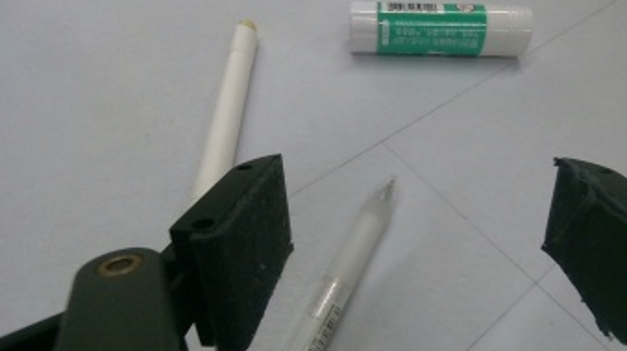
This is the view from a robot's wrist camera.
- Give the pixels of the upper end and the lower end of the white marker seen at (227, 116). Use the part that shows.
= (251, 20) and (204, 207)
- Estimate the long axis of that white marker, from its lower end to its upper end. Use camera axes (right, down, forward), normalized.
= [0.08, -0.81, 0.59]
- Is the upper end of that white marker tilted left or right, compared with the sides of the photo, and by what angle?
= right by 14°
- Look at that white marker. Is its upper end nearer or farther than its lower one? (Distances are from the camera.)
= farther
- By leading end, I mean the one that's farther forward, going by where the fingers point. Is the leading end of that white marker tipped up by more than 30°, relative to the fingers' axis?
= yes
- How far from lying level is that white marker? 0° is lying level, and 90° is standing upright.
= 1°
